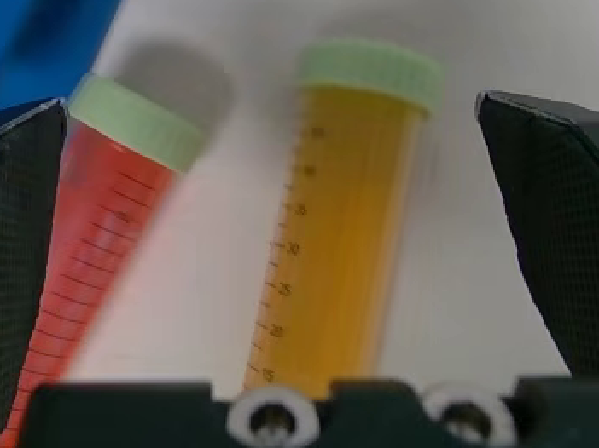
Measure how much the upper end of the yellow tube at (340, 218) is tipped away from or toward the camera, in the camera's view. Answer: toward the camera by 2 degrees
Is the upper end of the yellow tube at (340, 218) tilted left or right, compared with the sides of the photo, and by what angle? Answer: right by 13 degrees
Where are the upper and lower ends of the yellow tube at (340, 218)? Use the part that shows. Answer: (379, 42) and (298, 406)
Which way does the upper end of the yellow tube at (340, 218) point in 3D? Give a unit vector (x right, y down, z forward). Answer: (0.23, -0.97, -0.05)
